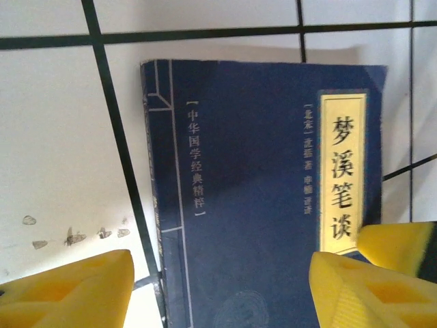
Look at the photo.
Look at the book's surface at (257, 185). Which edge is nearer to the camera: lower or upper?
The upper edge

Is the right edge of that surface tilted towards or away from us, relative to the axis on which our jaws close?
Away from us

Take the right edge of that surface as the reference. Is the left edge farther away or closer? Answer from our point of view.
Closer

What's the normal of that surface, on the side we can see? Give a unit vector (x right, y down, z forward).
[0.42, 0.13, -0.90]

